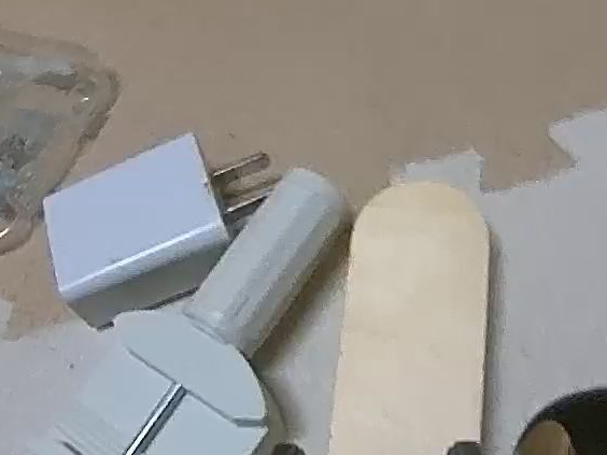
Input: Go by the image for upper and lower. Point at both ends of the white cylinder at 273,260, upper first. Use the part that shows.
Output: 327,179 and 220,341
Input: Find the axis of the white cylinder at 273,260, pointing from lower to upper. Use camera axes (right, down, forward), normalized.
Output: x=0.53, y=-0.80, z=0.27
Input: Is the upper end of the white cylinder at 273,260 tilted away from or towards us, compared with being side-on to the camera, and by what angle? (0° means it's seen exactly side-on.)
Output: Away by 13°.
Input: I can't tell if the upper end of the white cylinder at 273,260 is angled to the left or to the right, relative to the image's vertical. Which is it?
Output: Right.
